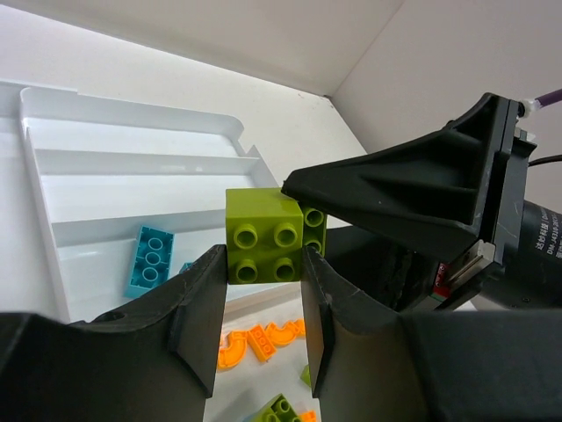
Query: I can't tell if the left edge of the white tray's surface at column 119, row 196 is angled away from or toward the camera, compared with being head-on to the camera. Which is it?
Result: toward the camera
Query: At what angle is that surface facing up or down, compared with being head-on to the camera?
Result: up by 40 deg
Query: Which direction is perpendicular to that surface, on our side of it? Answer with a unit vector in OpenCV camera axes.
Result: [0.51, -0.60, -0.61]
